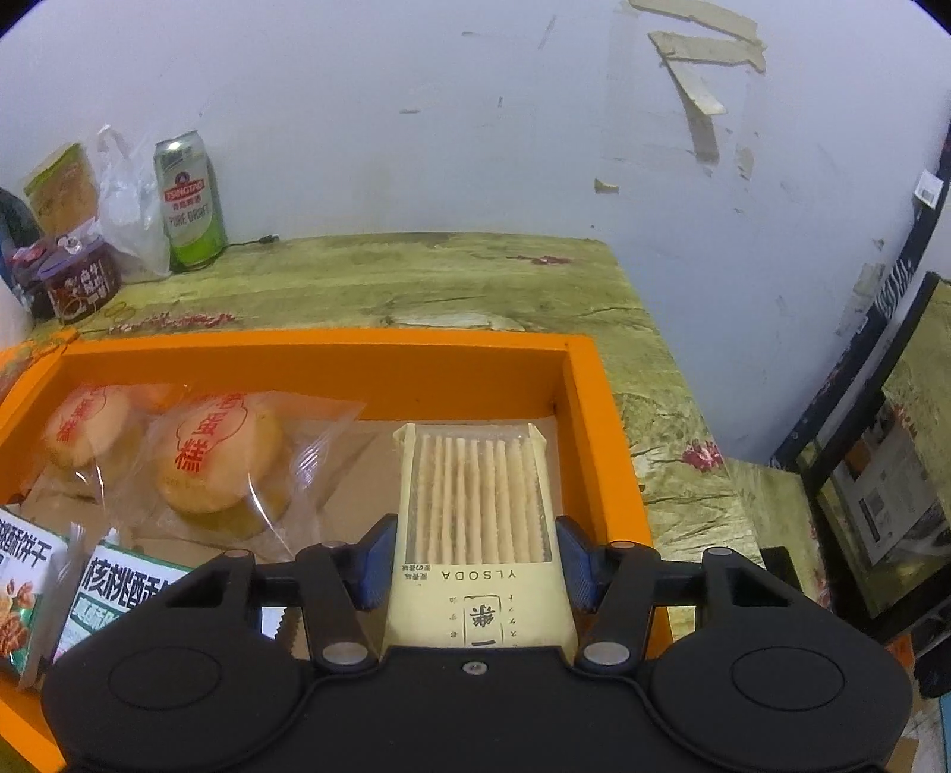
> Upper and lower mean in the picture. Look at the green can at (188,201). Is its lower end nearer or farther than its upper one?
Farther
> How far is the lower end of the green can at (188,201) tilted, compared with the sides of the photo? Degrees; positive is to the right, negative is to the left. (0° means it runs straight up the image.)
11
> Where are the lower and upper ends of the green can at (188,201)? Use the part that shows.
(203,266) and (177,135)
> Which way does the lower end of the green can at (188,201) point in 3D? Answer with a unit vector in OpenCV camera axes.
(-0.03, 0.78, 0.63)
